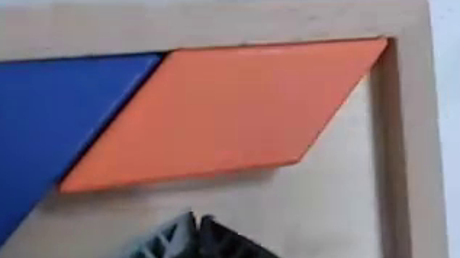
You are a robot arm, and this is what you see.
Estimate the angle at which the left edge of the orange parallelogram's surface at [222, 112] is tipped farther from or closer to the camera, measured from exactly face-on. closer to the camera by 17°
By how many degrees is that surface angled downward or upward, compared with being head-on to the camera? upward by 3°
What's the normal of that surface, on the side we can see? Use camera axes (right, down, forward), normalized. (0.31, -0.03, -0.95)
